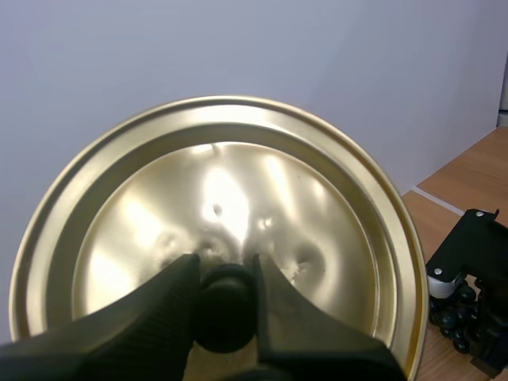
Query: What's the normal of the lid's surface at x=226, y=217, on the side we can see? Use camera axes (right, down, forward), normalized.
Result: [0.02, -0.08, -1.00]
